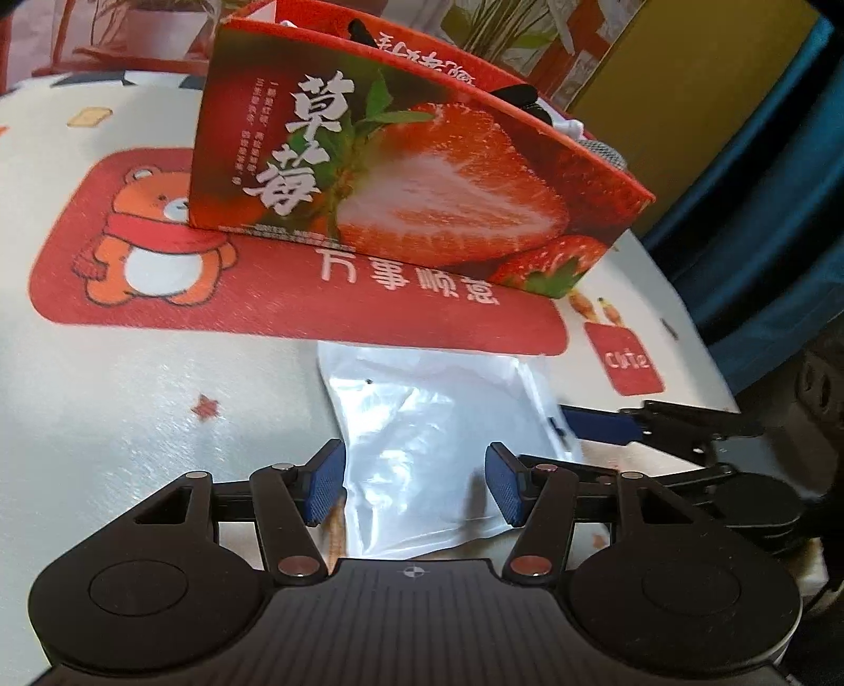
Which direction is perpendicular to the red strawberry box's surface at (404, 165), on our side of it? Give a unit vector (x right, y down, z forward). x=0.19, y=0.80, z=-0.57
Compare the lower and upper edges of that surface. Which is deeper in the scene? lower
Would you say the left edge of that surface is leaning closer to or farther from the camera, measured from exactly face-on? closer
